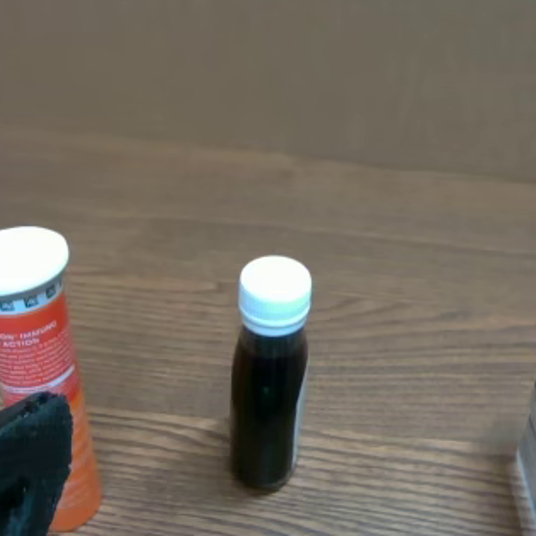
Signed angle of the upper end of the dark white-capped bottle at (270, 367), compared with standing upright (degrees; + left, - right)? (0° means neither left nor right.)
0

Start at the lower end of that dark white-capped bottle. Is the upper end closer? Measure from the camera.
yep

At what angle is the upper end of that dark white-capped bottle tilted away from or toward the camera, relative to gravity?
away from the camera by 9 deg

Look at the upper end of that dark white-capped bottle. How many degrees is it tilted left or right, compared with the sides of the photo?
right by 3 deg

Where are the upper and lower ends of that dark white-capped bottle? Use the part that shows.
(276, 255) and (263, 489)

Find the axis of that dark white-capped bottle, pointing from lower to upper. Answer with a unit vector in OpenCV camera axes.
x=0.04, y=-0.90, z=-0.44

